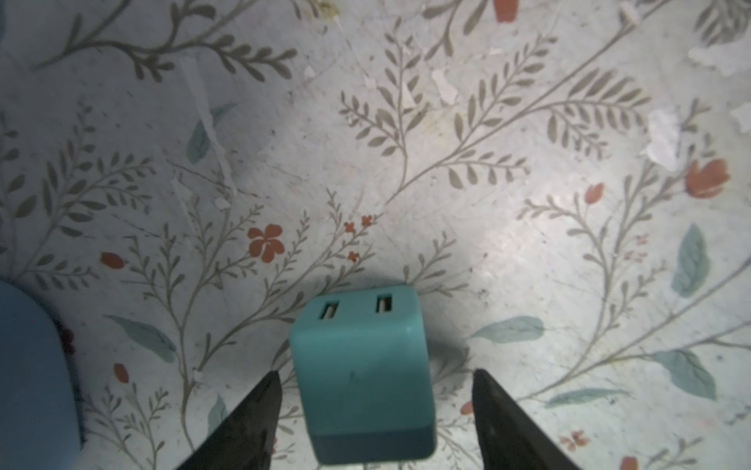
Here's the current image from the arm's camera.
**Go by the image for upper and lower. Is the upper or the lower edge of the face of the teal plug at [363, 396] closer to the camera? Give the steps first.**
Normal (right, down, forward): x=-0.07, y=0.20, z=-0.98
Result: Upper.

